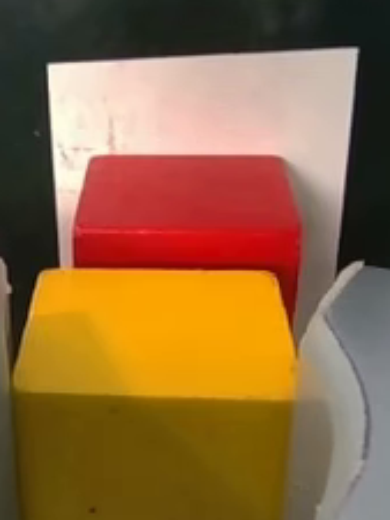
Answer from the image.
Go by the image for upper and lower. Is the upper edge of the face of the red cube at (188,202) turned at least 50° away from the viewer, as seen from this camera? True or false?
True.

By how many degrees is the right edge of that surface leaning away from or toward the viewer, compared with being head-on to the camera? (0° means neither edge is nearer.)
Away from the viewer by 3°.

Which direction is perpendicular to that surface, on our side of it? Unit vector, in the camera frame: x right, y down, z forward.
x=0.03, y=-0.89, z=-0.45

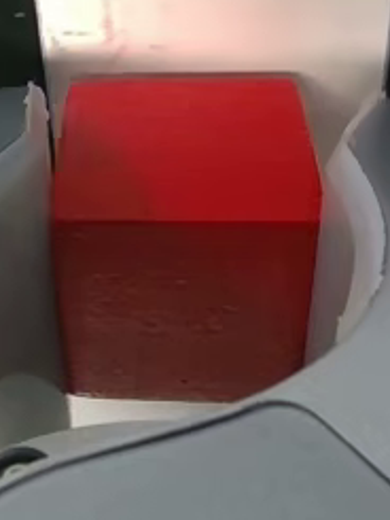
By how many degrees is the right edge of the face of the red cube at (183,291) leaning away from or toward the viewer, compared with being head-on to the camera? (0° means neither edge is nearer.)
Toward the viewer by 2°.

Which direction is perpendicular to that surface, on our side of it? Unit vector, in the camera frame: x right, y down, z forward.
x=-0.01, y=0.61, z=-0.79

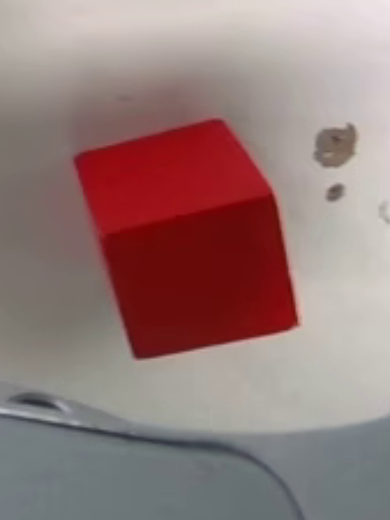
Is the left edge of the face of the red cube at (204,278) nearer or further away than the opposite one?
Nearer.

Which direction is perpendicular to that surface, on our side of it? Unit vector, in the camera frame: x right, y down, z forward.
x=0.27, y=0.52, z=-0.81

